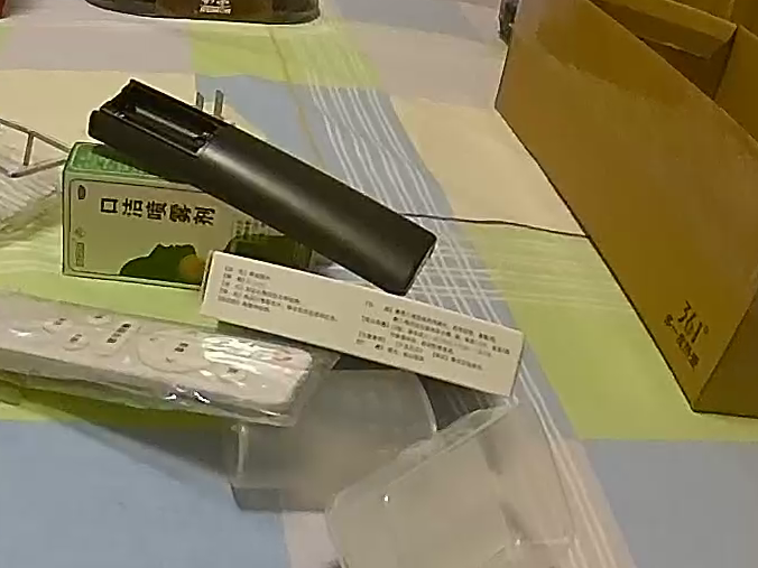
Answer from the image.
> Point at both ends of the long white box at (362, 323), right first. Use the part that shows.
(518, 371) and (203, 281)
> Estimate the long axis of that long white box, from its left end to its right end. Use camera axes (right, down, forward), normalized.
(0.96, 0.26, 0.07)
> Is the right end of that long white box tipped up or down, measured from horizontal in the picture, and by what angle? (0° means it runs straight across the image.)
down by 16°
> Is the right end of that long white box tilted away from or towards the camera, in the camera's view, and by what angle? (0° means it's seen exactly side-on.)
away from the camera by 3°
